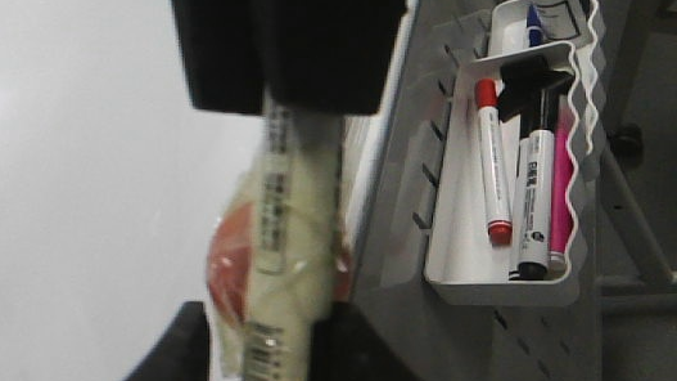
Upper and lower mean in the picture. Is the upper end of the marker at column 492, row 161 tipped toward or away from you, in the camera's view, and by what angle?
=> Away from me by 45 deg.
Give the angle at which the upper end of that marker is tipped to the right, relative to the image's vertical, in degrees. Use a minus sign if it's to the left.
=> -6
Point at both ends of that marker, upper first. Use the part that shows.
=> column 484, row 78 and column 501, row 245
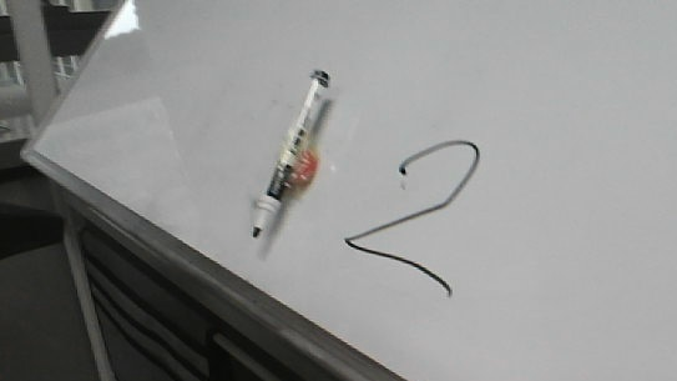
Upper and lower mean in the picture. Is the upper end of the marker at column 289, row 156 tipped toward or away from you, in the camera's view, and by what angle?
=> Away from me by 18 deg.
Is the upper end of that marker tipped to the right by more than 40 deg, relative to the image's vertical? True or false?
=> False.
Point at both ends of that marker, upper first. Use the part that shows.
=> column 323, row 71 and column 255, row 237
